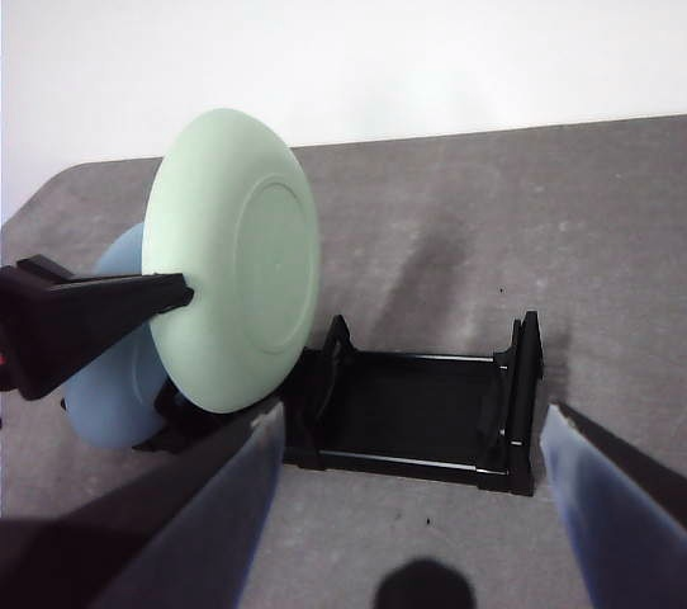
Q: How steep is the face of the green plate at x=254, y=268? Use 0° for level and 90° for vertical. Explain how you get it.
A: Normal (right, down, forward): (0.91, 0.07, -0.41)
Up: (-0.31, -0.65, -0.69)
Result: 88°
